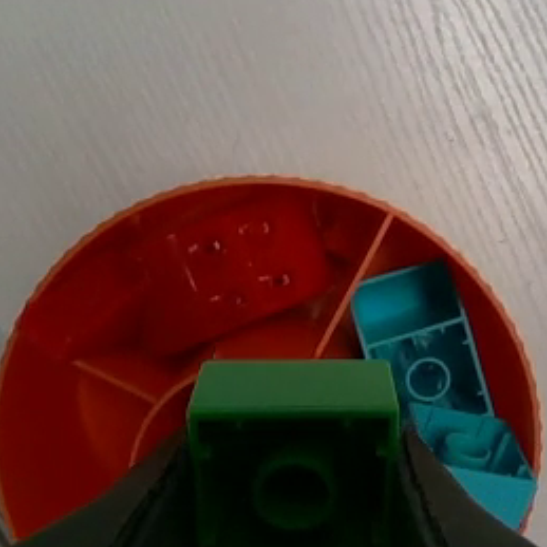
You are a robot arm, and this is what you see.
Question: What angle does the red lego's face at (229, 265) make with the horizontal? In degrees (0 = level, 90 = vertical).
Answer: 8°

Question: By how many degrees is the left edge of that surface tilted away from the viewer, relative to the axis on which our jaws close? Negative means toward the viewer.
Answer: -7

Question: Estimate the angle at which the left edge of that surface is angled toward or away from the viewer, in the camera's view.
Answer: 0°

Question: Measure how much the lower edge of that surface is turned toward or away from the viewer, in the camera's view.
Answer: 7° away from the viewer

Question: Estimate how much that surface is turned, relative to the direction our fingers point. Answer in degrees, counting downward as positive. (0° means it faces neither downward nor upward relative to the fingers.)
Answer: -38

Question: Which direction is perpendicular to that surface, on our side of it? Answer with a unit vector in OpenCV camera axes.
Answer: (0.05, 0.13, -0.99)

